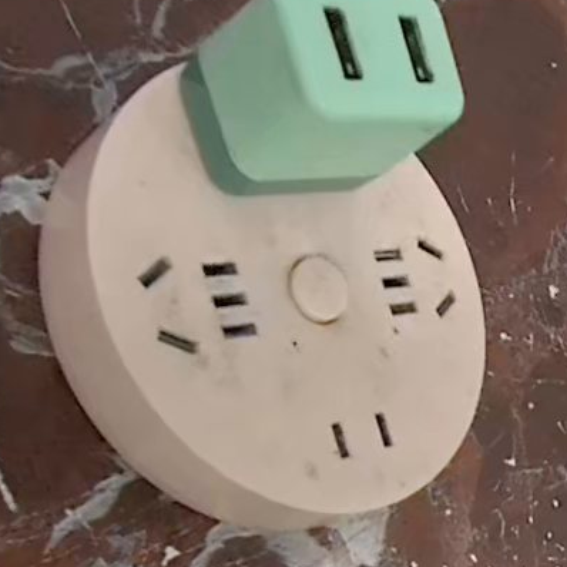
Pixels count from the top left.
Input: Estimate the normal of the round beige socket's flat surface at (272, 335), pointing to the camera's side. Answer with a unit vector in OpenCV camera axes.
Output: (0.48, -0.29, -0.83)
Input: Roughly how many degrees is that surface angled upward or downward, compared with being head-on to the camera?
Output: 17 deg upward
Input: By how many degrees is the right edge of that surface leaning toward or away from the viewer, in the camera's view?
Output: 29 deg away from the viewer
